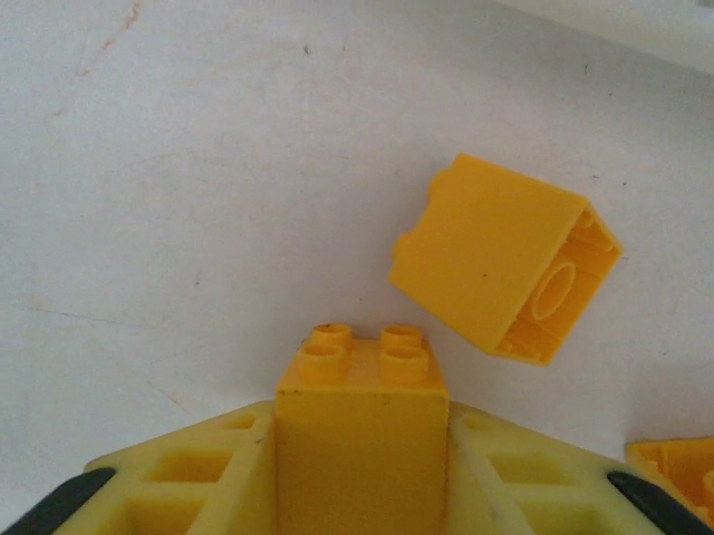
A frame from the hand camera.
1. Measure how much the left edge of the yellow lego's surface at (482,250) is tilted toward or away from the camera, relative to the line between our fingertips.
Away from the camera by 40 deg.
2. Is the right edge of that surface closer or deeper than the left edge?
Closer.
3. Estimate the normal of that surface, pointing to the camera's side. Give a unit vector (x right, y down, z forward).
[-0.64, -0.22, -0.73]
